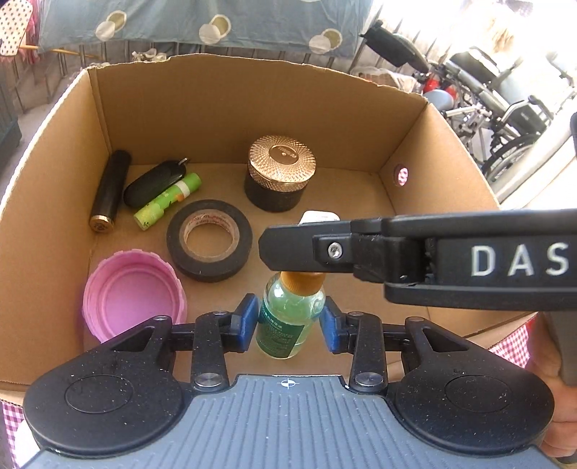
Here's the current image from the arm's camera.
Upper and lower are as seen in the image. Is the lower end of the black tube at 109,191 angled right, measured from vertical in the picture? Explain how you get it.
Ends: lower 99,233; upper 123,149
Result: No.
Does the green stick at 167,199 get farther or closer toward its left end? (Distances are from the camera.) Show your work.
Ends: left 137,224; right 198,175
Axis, right to left (right, down, forward): (-0.57, 0.63, -0.52)
Result: Closer.
